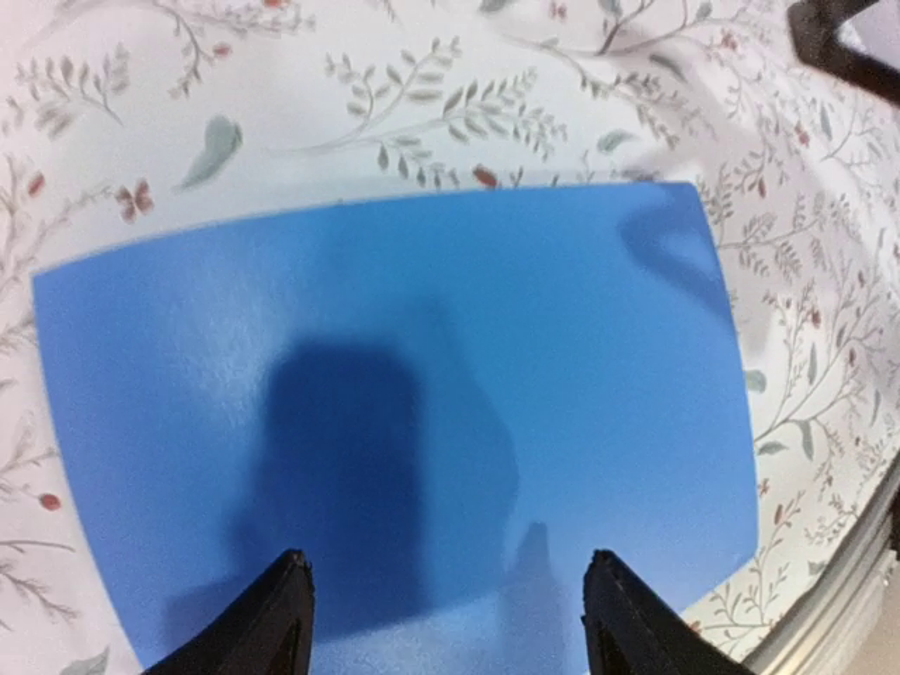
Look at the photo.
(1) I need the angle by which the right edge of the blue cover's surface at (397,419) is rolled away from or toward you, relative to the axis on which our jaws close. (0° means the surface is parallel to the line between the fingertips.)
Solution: 19 degrees away.
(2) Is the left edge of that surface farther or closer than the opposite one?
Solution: Closer.
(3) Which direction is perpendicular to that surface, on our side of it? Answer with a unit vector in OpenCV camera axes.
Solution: (0.33, -0.11, -0.94)
